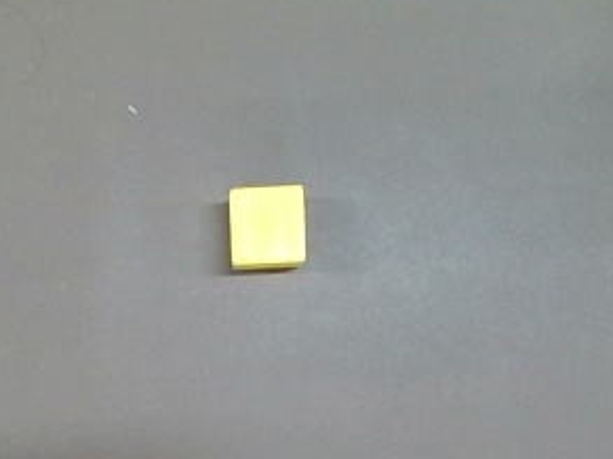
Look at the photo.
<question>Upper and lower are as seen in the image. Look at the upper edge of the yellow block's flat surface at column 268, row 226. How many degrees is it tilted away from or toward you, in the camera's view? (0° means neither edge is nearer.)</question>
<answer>7° away.</answer>
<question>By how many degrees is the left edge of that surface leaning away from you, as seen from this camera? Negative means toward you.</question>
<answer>-1</answer>
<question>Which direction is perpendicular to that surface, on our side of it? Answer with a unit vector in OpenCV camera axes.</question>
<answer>(0.06, -0.12, -0.99)</answer>
